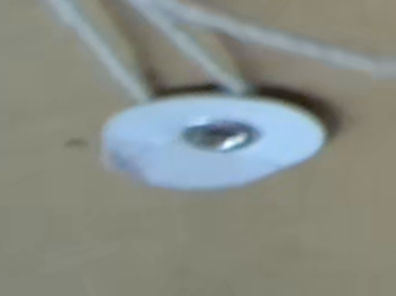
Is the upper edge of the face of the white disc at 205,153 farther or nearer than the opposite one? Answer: Nearer.
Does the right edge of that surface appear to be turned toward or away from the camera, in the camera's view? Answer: Toward.
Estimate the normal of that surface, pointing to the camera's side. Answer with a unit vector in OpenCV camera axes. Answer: [-0.33, 0.89, -0.32]
